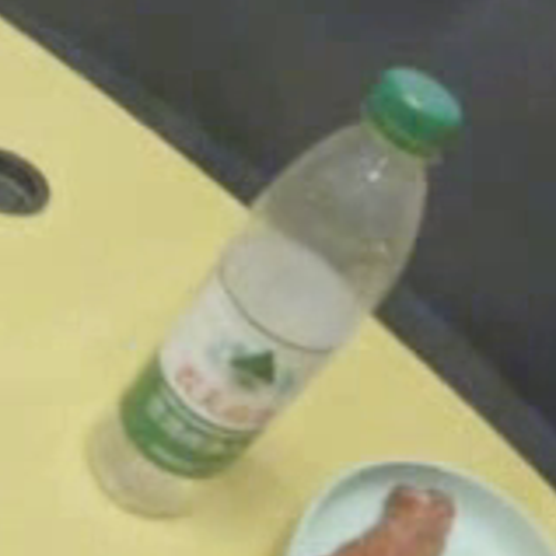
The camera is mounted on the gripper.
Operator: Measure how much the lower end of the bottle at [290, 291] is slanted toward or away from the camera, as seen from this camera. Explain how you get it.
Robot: Ends: lower [126, 493]; upper [429, 76]
Axis, upper to lower (right, down, forward): x=-0.50, y=0.75, z=0.42
Result: Away from the camera by 27 deg.
